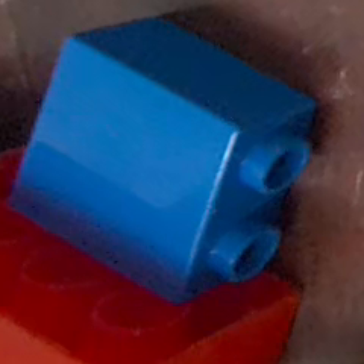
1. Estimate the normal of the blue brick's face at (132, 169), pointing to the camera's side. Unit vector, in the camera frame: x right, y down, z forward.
(-0.74, 0.25, -0.63)
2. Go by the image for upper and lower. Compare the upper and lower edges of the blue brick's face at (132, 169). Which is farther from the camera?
Lower.
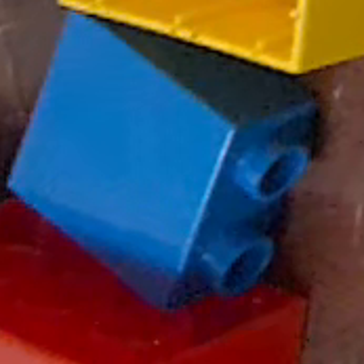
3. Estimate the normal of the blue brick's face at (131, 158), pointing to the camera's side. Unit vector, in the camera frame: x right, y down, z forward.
(-0.76, 0.21, -0.62)
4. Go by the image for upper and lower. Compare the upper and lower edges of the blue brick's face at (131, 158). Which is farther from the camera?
Lower.
